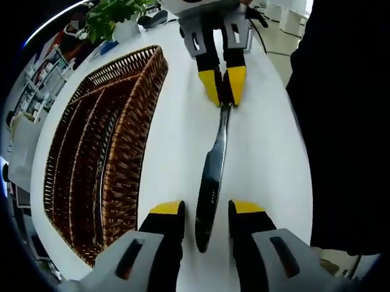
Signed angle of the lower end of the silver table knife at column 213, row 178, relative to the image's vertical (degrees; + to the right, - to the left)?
-12

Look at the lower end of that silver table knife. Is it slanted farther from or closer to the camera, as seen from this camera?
closer to the camera

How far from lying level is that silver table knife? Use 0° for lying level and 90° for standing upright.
1 degree

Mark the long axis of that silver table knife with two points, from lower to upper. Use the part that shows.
column 195, row 251 and column 227, row 102

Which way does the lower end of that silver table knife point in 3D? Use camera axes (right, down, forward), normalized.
(-0.24, 0.90, -0.36)

